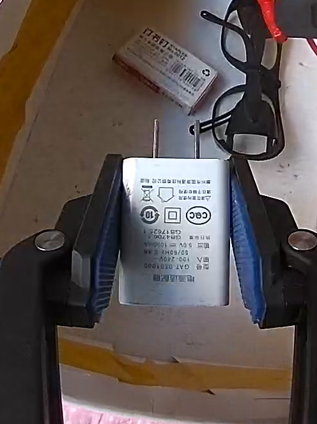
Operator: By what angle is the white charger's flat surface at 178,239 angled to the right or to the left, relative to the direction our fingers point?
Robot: to the left by 2°
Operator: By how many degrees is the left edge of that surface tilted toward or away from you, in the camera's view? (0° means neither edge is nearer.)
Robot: 0°
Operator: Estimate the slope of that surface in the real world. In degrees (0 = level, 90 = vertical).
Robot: 23°
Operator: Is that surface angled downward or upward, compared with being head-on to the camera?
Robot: downward
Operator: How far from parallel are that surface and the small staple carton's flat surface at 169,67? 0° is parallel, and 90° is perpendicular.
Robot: 22°
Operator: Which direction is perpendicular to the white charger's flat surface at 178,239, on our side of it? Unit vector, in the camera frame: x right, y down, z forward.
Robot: x=-0.06, y=0.18, z=-0.98
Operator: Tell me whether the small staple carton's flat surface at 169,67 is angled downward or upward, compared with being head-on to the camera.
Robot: upward
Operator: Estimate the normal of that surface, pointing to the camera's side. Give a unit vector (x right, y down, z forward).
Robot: x=0.12, y=-0.15, z=-0.98
